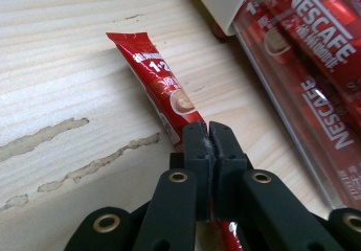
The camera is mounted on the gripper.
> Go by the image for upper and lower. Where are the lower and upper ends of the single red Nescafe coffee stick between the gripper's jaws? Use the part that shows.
(194, 141) and (123, 23)
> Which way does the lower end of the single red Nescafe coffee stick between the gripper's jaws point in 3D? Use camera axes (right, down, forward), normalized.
(0.50, 0.85, -0.16)
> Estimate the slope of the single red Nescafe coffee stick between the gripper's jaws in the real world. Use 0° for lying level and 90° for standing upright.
3 degrees.
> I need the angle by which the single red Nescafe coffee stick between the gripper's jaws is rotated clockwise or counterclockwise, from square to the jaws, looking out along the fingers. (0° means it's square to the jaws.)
Counterclockwise by 33 degrees.
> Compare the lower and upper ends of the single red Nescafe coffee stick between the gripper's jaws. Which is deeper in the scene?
The upper end.
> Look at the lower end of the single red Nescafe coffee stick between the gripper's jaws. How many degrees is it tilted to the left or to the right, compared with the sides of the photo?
To the right by 31 degrees.
